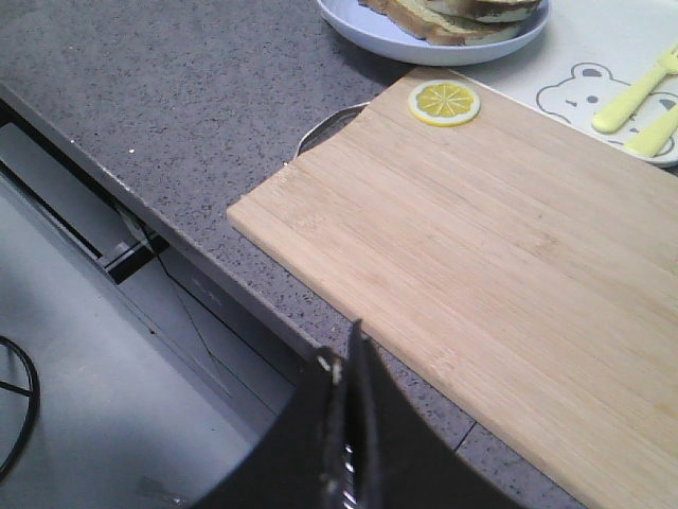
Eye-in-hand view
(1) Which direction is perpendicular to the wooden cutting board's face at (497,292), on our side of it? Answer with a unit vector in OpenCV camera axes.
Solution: x=-0.03, y=-0.59, z=-0.81
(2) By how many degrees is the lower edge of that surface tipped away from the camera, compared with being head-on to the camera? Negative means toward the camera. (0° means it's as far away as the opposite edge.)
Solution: -33
